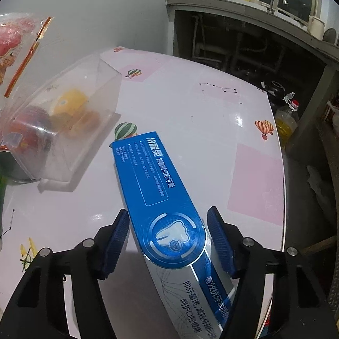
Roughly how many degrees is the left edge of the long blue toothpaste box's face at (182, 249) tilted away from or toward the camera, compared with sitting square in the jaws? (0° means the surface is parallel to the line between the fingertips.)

Toward by 1°

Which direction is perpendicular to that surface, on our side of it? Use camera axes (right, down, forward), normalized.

(0.03, -0.51, -0.86)

